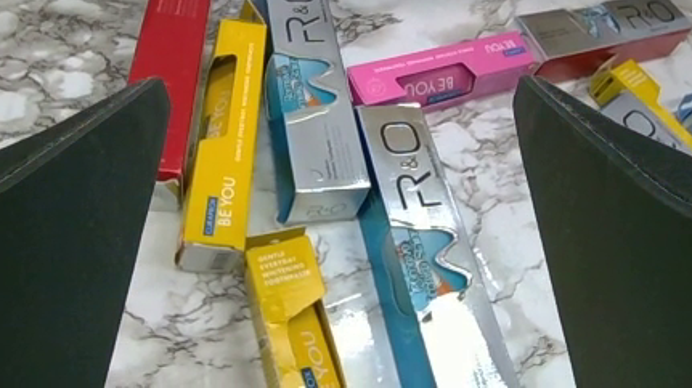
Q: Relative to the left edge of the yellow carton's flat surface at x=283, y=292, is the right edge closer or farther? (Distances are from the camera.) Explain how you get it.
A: Normal (right, down, forward): [0.23, -0.44, -0.87]
Result: farther
